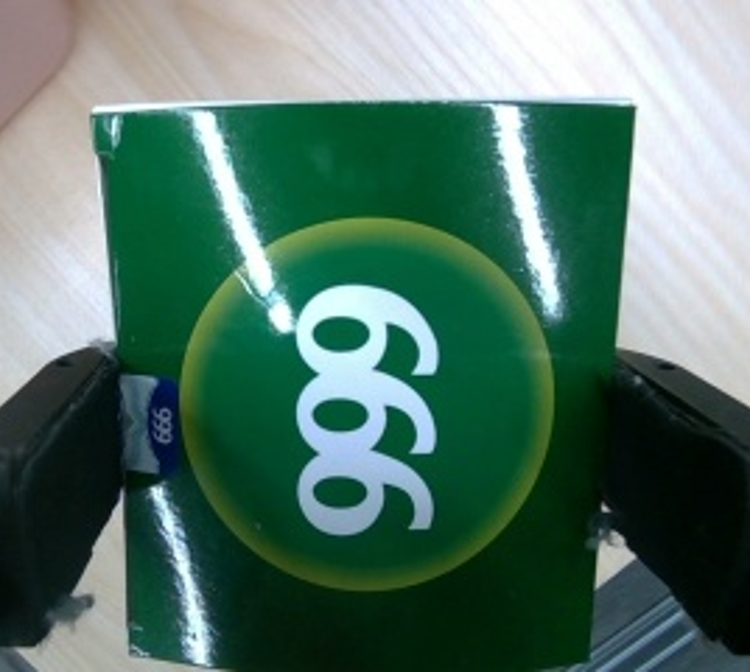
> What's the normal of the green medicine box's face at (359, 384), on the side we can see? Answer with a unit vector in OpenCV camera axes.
[0.05, 0.17, -0.98]
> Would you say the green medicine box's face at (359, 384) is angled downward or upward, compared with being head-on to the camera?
Downward
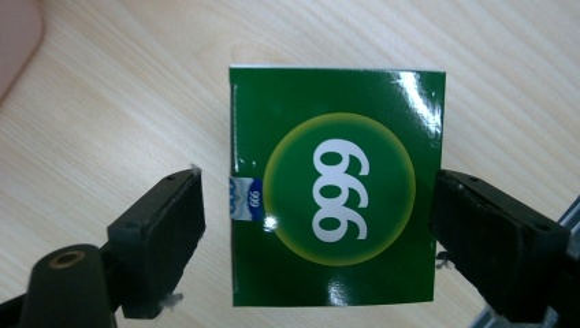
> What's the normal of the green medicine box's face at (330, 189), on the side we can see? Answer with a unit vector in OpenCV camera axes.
[0.03, 0.10, -0.99]
